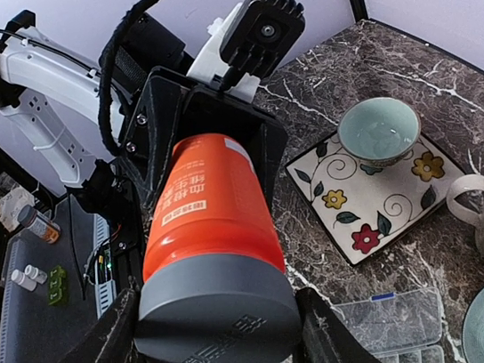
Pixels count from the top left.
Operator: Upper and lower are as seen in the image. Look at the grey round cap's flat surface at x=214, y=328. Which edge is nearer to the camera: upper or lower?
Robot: Upper.
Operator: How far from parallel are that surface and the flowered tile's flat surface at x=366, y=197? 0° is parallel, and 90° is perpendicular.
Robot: 68°.
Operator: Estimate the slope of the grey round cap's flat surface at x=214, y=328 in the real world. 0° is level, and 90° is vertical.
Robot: 66°.
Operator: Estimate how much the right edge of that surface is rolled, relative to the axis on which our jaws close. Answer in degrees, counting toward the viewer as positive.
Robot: -3
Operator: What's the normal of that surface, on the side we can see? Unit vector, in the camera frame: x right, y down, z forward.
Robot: x=0.12, y=0.38, z=-0.92
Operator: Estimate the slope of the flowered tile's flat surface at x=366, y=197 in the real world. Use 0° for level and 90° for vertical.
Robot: 2°.
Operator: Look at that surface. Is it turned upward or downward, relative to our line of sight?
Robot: Up.
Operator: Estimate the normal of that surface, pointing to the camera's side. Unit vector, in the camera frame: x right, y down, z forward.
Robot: x=-0.38, y=-0.59, z=-0.71
